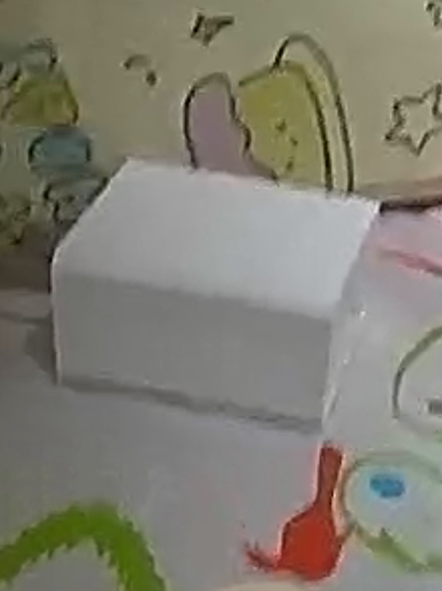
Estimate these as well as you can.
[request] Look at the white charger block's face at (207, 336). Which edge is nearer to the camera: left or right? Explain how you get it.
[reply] Normal (right, down, forward): [-0.26, 0.49, -0.84]
Result: the right edge
